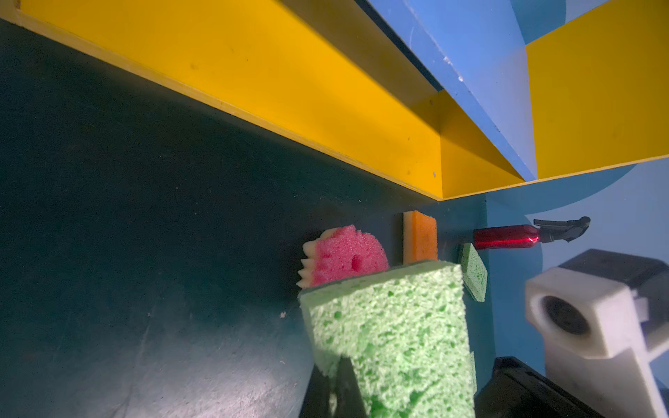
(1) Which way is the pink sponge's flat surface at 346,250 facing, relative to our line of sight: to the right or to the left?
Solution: right
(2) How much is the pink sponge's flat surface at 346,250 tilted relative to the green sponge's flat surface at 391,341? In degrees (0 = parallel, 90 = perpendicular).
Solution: 27 degrees
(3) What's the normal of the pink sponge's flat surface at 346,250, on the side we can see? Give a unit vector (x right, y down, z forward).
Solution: (0.66, -0.15, -0.73)
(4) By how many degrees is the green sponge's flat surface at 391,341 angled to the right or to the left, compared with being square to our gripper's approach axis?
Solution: right by 15 degrees
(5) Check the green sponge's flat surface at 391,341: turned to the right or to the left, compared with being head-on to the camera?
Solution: right
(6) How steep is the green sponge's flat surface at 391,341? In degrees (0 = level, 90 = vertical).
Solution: 27 degrees
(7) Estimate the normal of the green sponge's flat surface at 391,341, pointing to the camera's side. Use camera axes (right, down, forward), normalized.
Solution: (0.26, -0.09, -0.96)
